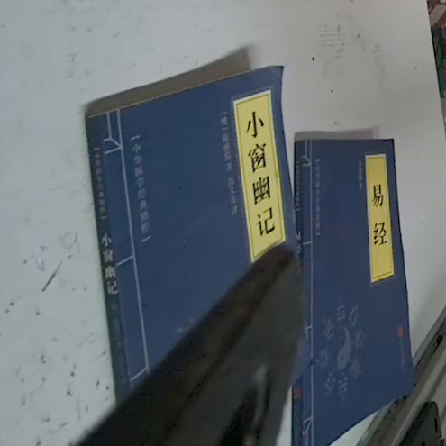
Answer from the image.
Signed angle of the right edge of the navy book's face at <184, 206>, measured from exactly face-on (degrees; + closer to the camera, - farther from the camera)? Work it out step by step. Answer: Normal (right, down, forward): (0.75, 0.00, -0.67)
Result: -46
